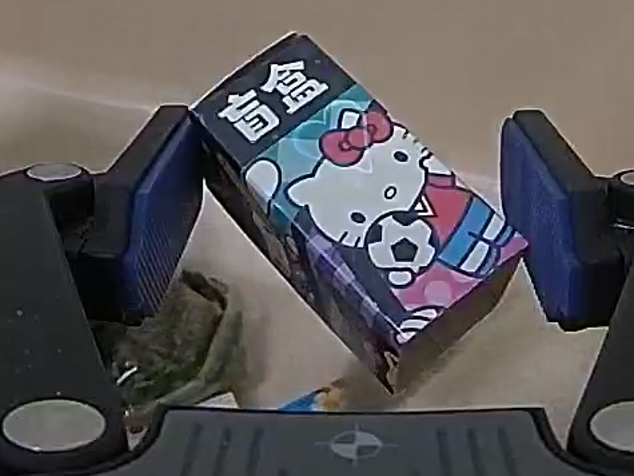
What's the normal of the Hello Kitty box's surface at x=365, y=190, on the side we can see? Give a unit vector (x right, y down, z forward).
x=-0.07, y=-0.40, z=-0.91

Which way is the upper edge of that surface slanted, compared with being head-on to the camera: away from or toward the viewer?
away

